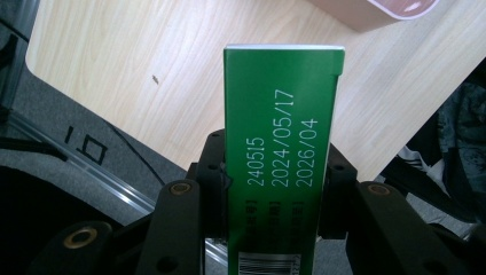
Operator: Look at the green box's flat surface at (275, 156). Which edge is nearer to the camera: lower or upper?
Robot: The upper edge.
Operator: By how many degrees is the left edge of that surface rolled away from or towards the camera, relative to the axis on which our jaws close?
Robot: Away from the camera by 2°.
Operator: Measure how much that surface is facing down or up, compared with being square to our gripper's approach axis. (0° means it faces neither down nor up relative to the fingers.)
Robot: Down by 1°.
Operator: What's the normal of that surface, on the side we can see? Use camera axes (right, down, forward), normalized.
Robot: [-0.04, 0.31, -0.95]
